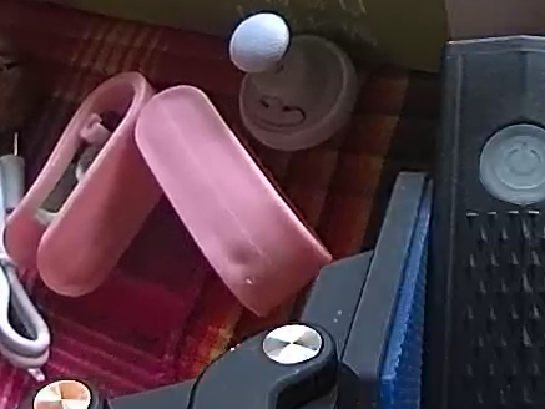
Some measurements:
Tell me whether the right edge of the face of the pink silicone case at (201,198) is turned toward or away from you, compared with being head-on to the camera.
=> Toward me
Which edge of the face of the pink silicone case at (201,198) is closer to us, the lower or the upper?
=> The lower edge
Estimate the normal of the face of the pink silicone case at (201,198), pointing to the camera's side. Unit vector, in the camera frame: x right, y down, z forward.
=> x=-0.34, y=-0.37, z=-0.86
